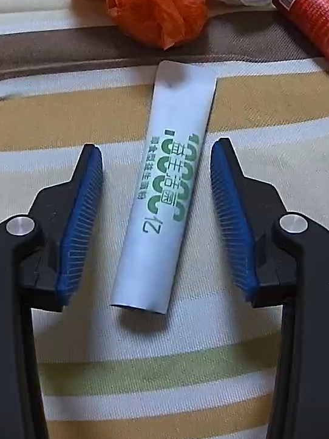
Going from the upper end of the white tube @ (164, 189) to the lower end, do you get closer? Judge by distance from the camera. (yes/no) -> yes
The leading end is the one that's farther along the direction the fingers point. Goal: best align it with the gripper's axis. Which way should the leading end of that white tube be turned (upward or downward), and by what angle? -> turn it downward by 34°
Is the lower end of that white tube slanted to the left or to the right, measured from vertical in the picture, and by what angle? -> to the left by 12°
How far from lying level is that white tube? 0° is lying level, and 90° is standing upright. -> 3°
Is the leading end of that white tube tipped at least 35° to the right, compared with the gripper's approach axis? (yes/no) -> no
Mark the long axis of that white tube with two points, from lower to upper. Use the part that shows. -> (137, 311) and (189, 64)
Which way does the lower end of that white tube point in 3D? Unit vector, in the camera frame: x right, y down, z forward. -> (-0.19, 0.94, -0.29)
